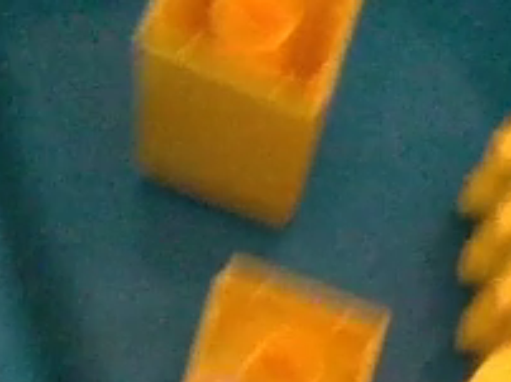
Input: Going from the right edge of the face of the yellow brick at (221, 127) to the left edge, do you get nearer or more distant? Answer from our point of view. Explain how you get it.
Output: Normal (right, down, forward): x=-0.32, y=0.78, z=-0.54
Result: more distant
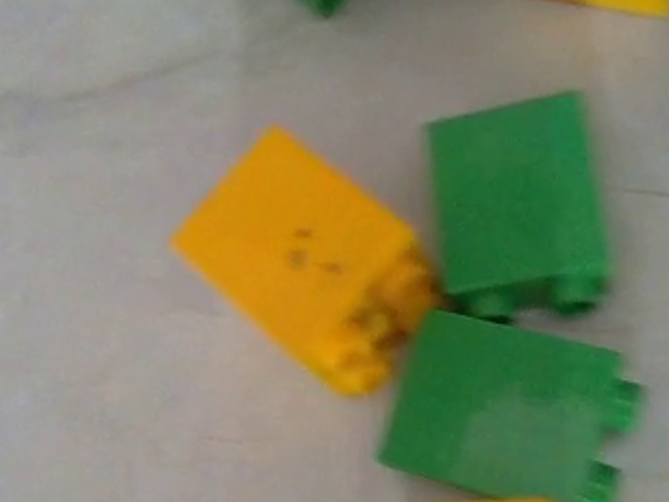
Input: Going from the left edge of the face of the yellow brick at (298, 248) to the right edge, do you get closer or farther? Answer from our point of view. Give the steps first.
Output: Normal (right, down, forward): x=-0.29, y=-0.38, z=-0.88
Result: closer
